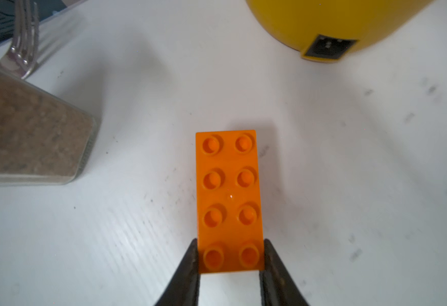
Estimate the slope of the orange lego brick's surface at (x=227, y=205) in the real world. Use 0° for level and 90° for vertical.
2 deg.
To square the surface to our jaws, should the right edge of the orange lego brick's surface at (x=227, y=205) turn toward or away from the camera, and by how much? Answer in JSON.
{"turn": "toward", "degrees": 4}
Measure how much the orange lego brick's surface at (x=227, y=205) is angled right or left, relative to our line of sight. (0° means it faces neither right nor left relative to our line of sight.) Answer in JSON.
{"direction": "right", "degrees": 3}
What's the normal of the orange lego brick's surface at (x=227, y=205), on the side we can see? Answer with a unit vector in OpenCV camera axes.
[0.03, -0.18, -0.98]
